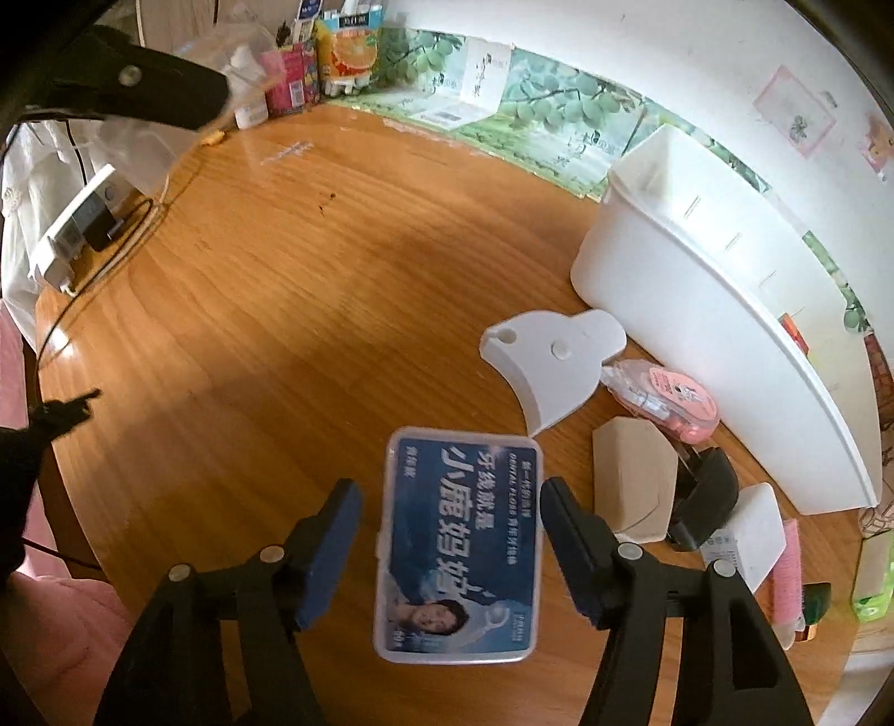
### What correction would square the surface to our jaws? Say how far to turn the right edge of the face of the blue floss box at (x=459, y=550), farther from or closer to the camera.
Turn it closer to the camera by 6°.

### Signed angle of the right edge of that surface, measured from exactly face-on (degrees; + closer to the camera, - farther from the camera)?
-7

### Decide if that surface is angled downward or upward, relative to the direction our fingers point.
Up.

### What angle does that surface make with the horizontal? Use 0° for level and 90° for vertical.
3°.

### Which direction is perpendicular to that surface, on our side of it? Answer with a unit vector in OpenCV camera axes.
[0.09, -0.50, -0.86]

